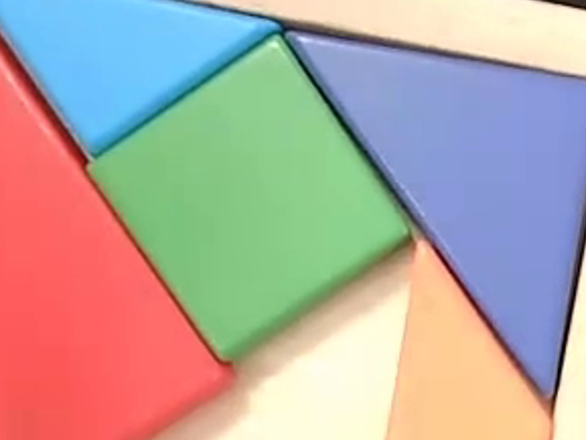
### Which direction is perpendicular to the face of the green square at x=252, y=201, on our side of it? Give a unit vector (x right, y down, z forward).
[-0.23, -0.16, -0.96]

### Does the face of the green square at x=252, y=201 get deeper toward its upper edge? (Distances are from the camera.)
yes

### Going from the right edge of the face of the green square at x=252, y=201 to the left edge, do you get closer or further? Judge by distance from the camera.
further

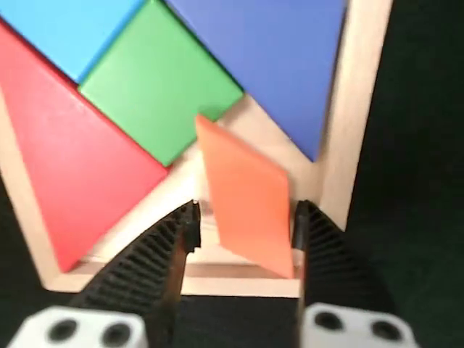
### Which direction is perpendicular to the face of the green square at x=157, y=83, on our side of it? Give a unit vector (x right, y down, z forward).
[-0.04, 0.48, -0.88]

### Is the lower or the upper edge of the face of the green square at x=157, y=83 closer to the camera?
the upper edge

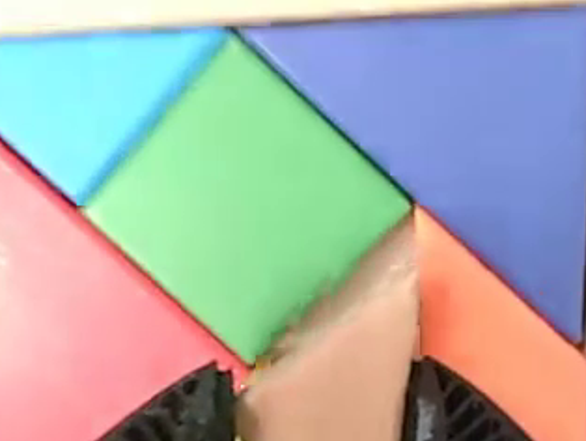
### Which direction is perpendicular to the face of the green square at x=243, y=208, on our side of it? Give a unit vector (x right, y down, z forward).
[-0.15, 0.18, -0.97]

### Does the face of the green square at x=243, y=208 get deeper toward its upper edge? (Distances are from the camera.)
no

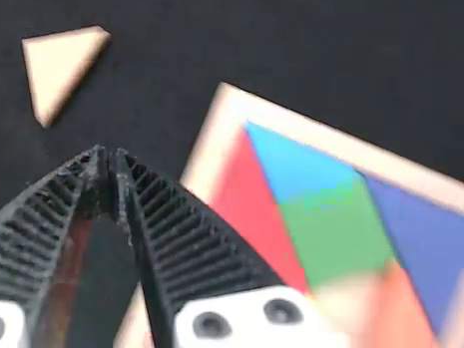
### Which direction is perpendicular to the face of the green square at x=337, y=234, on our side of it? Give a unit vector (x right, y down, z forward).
[0.09, 0.05, -0.99]

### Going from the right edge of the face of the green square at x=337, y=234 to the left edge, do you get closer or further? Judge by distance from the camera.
closer

